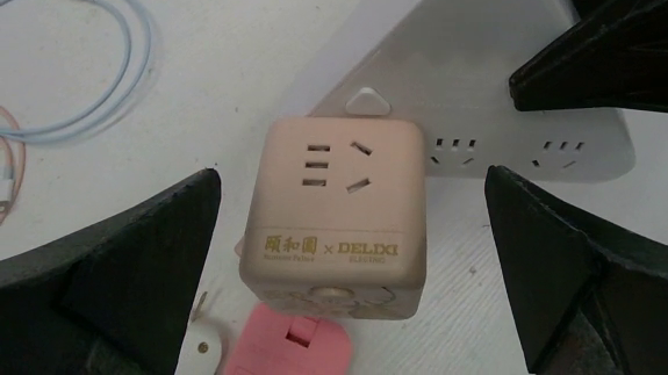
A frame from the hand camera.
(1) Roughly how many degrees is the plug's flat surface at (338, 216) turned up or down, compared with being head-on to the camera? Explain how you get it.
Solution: Normal (right, down, forward): x=-0.10, y=-0.40, z=-0.91
Result: 20 deg up
